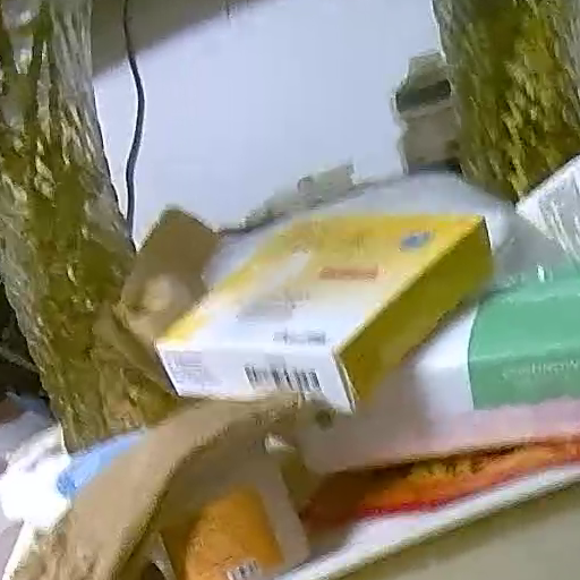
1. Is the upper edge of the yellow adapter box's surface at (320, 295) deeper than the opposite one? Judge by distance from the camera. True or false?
true
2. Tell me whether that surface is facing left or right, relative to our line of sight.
left
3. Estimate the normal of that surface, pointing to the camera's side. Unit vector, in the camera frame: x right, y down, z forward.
[-0.35, -0.84, -0.42]
